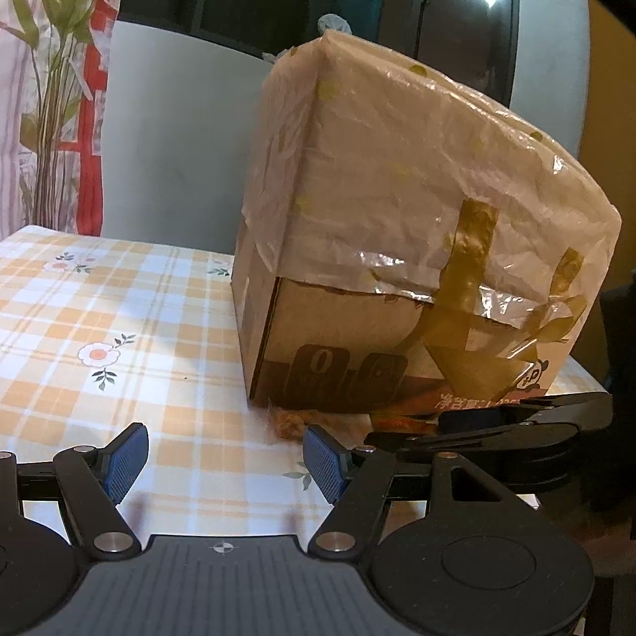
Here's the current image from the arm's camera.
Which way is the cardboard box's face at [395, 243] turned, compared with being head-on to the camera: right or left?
Right
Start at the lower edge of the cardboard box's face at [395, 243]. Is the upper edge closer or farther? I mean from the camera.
Closer
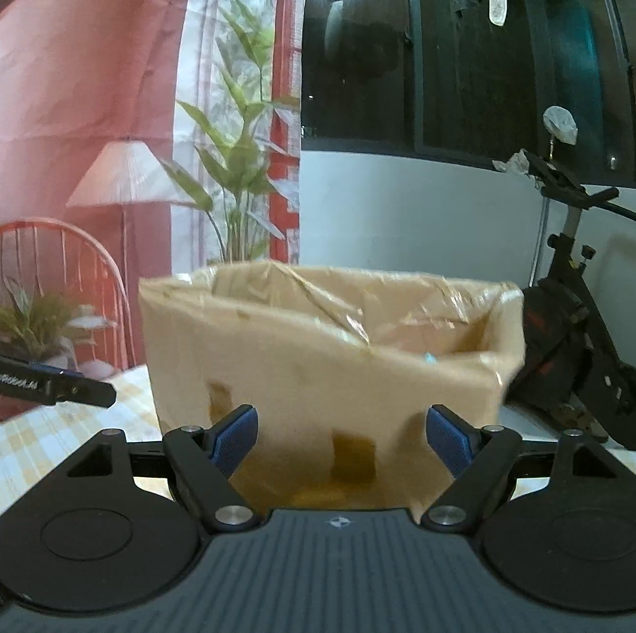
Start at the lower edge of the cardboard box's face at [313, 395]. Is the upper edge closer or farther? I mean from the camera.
Closer
